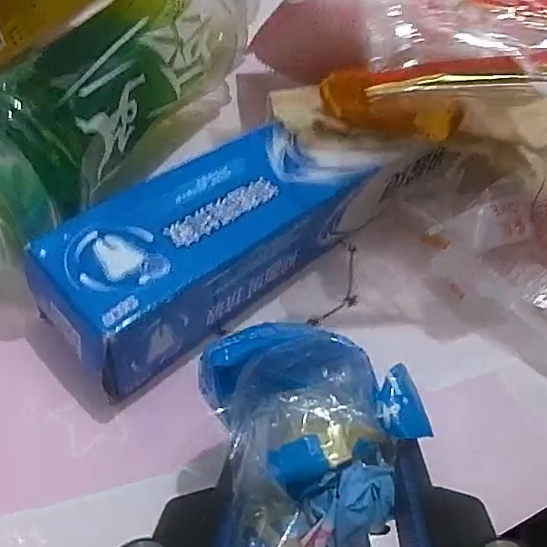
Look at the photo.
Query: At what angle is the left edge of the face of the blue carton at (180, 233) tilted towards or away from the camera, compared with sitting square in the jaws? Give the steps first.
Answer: Normal (right, down, forward): x=0.14, y=-0.66, z=-0.74
Line between the fingertips: x=1.00, y=0.00, z=-0.08
Result: Towards the camera by 12 deg.
